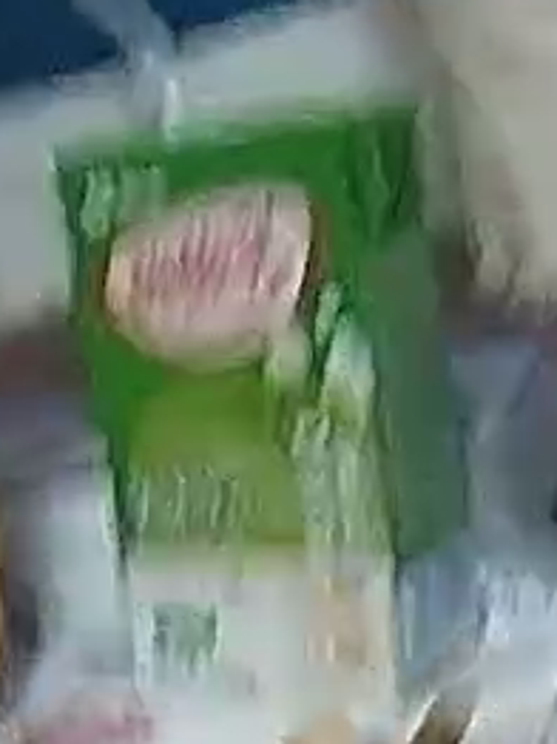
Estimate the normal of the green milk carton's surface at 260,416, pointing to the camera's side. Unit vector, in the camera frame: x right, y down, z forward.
x=-0.45, y=0.18, z=-0.87
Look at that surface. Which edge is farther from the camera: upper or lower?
The lower edge.
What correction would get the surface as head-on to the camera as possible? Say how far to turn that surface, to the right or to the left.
Turn it 28° to the right.
